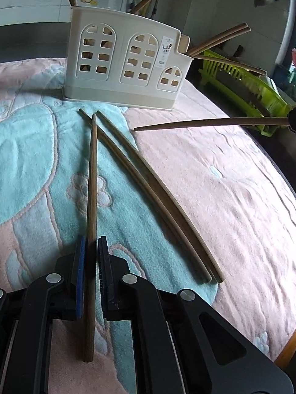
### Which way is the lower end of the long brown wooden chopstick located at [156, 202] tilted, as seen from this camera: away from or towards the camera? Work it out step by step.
Ends: lower [210, 281]; upper [95, 126]
Axis, upper to lower (right, down, forward): [0.58, 0.76, -0.31]
Result: Towards

